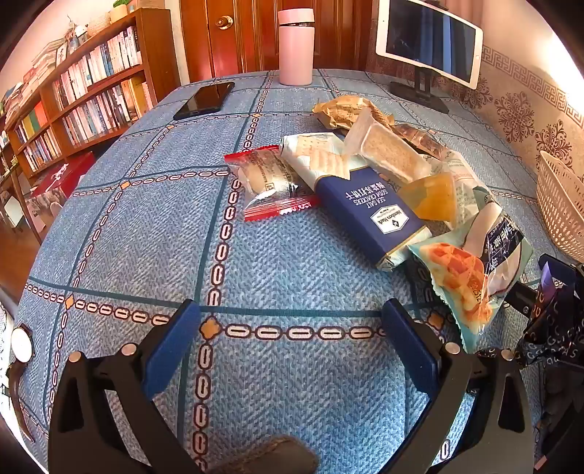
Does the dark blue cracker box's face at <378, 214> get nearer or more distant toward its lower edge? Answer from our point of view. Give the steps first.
Normal (right, down, forward): x=0.20, y=-0.57, z=-0.80
Result: Nearer
